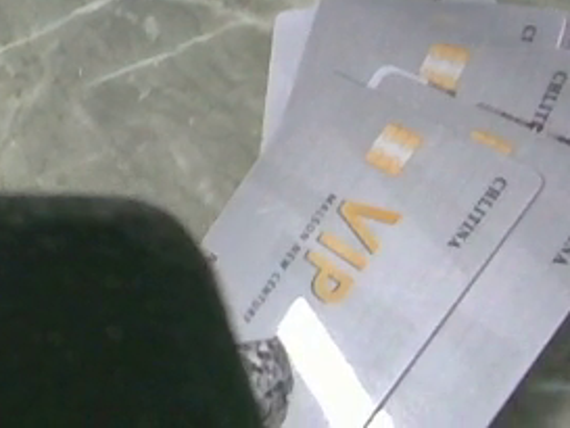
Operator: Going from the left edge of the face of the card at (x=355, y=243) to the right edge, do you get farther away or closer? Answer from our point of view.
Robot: closer
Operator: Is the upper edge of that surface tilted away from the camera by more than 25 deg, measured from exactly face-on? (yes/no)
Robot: no
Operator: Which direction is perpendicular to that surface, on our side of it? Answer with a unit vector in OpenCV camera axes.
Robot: x=-0.50, y=-0.26, z=-0.82
